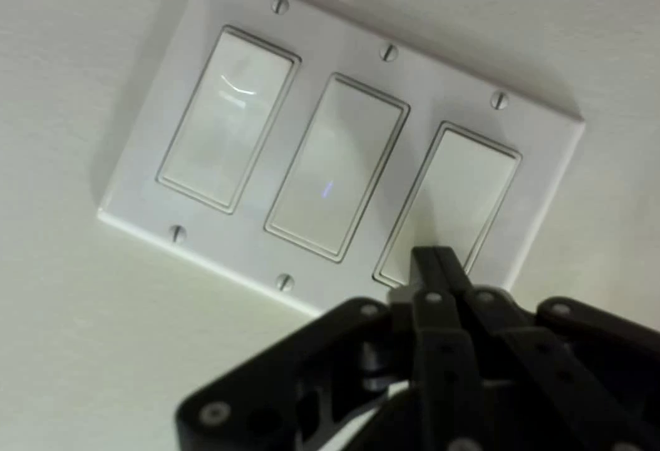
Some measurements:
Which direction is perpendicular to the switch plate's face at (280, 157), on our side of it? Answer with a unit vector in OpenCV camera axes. x=-0.05, y=0.01, z=-1.00
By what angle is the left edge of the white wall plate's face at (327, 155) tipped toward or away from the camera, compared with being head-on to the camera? away by 3 degrees
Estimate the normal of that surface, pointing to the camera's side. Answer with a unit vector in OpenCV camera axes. x=-0.05, y=0.01, z=-1.00
